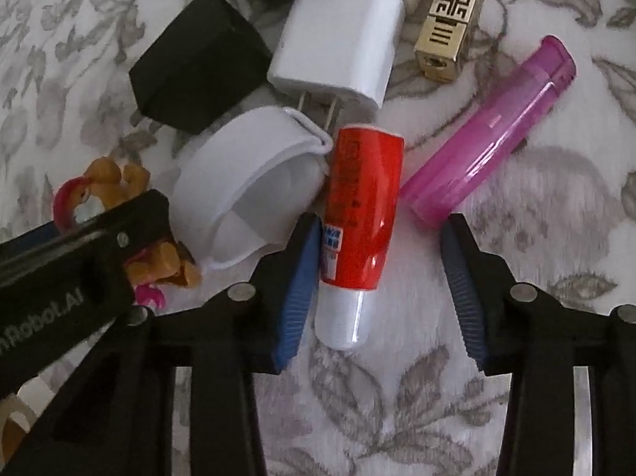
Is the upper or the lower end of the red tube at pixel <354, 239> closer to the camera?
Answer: upper
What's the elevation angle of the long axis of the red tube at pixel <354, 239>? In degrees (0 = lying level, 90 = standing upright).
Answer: 15 degrees
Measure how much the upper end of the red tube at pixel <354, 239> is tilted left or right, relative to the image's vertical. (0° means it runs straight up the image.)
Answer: 9 degrees right
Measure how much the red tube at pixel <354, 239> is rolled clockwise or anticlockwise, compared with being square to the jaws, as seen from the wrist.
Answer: 9 degrees clockwise
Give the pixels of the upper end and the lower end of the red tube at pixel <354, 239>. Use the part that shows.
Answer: <371, 126> and <338, 350>
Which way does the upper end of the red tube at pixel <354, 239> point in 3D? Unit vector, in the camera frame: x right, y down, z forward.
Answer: (0.12, -0.93, -0.34)
